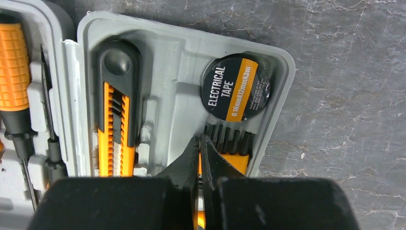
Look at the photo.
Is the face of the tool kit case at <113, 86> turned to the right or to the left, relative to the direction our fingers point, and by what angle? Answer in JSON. {"direction": "right", "degrees": 2}
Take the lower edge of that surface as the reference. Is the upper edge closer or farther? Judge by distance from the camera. Closer
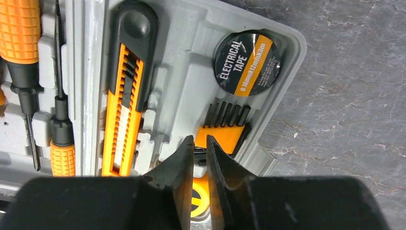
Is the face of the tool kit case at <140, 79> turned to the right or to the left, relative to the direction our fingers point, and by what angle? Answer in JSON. {"direction": "right", "degrees": 3}
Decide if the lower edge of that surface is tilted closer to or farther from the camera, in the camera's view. Farther
